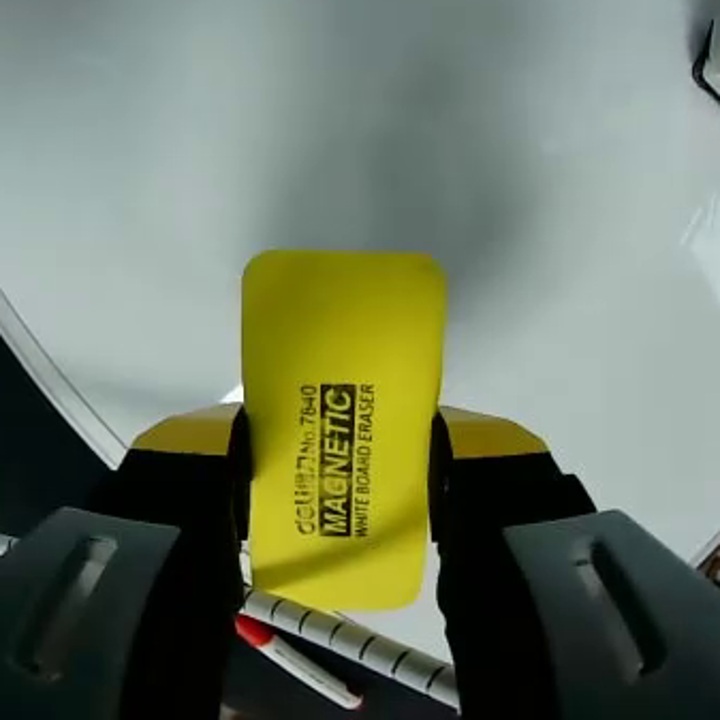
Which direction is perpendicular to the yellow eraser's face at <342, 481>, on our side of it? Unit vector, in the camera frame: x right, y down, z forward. x=0.07, y=0.26, z=-0.96
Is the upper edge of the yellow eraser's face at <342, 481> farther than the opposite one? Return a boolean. False
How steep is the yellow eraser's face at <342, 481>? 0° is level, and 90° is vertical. 3 deg.
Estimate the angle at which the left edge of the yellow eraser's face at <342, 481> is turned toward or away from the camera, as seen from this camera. Toward by 2 deg.
